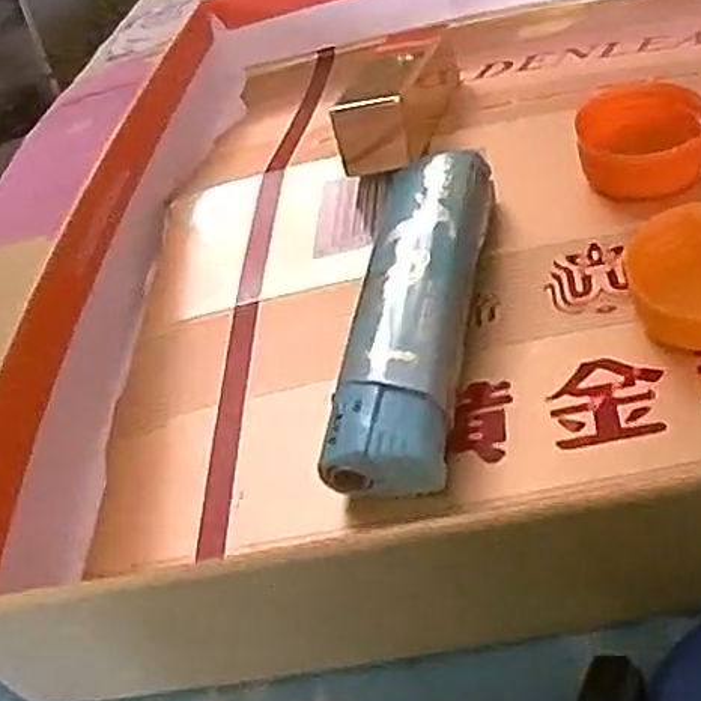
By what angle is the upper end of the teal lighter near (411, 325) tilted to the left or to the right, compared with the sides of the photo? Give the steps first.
Ends: upper (448, 146); lower (383, 505)
Result: 10 degrees right
